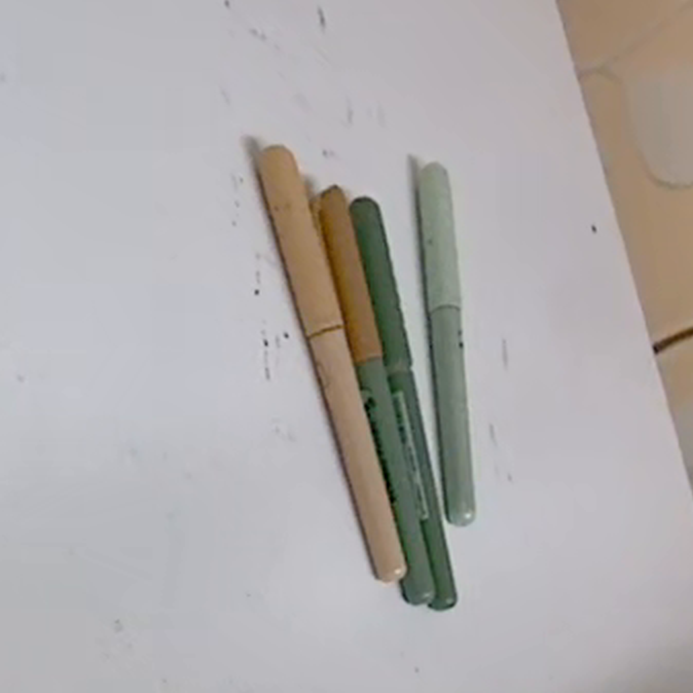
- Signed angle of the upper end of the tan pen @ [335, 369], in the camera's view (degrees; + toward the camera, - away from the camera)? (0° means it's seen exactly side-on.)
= -7
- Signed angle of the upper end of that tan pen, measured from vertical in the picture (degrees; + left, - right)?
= 15
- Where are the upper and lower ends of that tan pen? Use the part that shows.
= [273, 144] and [393, 582]
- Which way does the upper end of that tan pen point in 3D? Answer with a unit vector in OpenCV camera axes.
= [-0.28, -0.95, 0.12]
